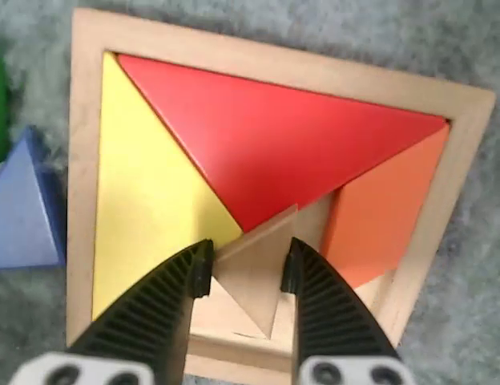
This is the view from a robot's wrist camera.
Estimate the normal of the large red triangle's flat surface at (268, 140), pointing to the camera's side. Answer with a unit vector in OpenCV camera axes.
(-0.05, 0.30, -0.95)
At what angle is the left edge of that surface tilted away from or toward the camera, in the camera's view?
0°.
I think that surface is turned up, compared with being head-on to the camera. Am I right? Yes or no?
No.
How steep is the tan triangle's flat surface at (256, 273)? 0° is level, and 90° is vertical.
4°.
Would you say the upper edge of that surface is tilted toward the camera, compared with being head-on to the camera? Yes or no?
Yes.
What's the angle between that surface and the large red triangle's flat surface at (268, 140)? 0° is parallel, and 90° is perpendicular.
2°.
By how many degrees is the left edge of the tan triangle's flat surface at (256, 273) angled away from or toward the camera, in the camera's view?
4° away.
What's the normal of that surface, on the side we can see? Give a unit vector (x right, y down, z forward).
(-0.08, 0.27, -0.96)
